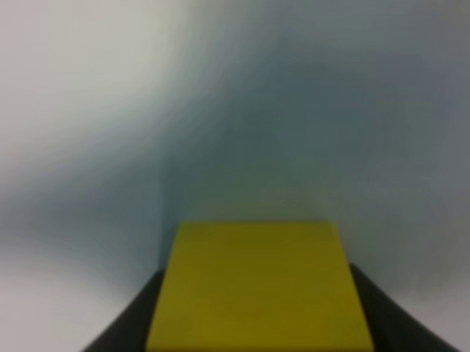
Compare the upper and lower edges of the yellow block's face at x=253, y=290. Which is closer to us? lower
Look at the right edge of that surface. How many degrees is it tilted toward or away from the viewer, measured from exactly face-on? 2° away
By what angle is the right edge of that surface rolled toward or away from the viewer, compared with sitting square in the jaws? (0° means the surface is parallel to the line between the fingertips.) 1° toward
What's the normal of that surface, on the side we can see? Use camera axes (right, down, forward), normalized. x=0.00, y=-0.84, z=-0.54
